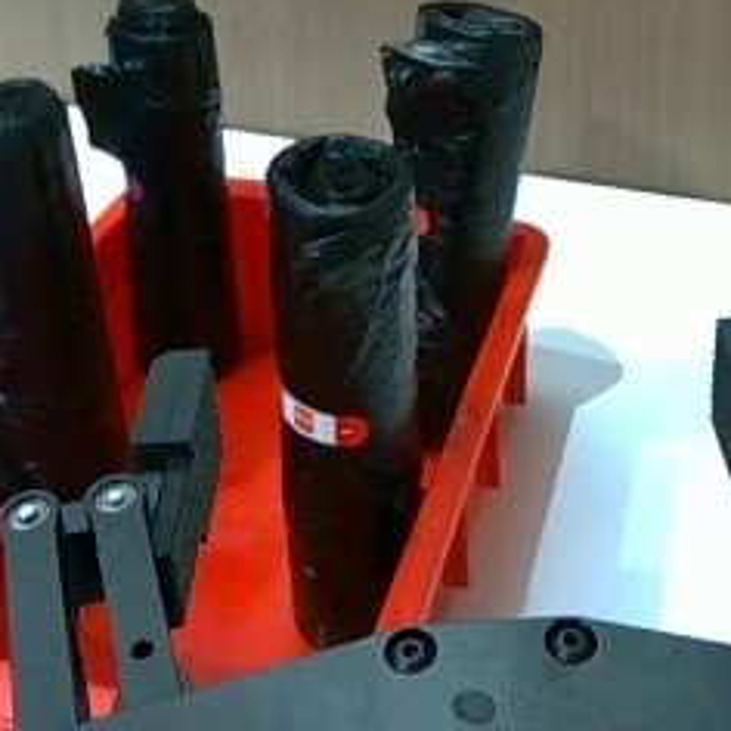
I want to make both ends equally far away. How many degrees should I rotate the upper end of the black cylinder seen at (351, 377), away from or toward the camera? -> Turn it 40° away from the camera
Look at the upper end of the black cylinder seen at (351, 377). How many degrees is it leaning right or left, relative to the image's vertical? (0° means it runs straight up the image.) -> 0°
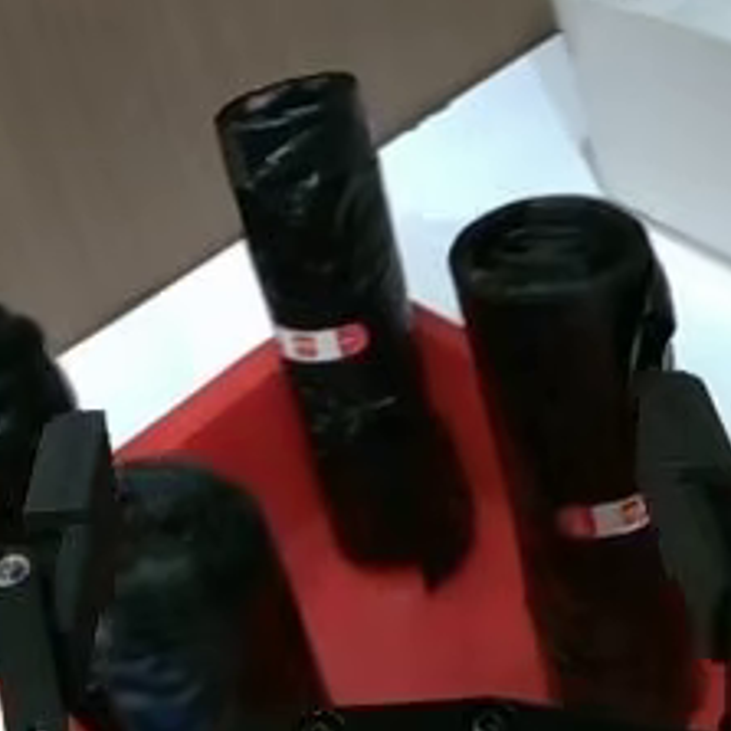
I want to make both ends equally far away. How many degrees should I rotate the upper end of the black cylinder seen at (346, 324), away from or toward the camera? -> Turn it 33° away from the camera
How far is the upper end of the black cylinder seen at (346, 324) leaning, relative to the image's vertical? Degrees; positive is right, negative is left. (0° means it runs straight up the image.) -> -15
